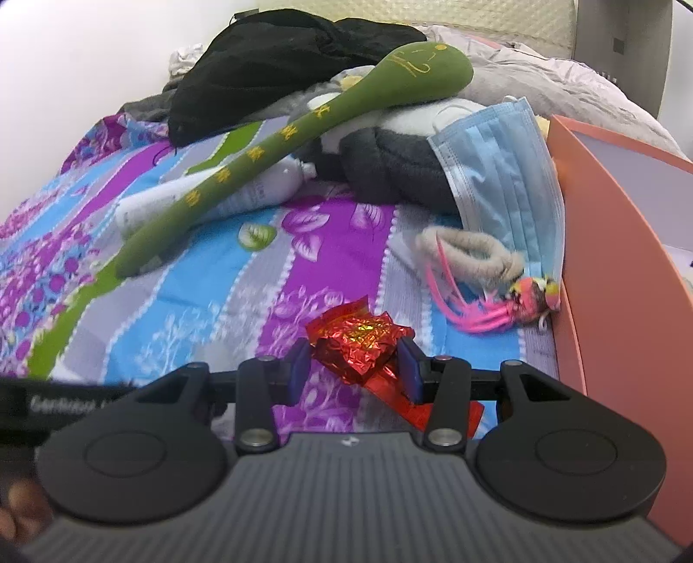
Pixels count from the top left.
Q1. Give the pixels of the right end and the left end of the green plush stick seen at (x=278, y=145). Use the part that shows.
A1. (x=464, y=52) and (x=115, y=273)

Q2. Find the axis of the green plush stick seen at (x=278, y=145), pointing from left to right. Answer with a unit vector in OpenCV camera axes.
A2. (0.84, -0.55, -0.01)

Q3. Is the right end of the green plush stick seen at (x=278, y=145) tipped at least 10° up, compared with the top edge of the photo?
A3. yes

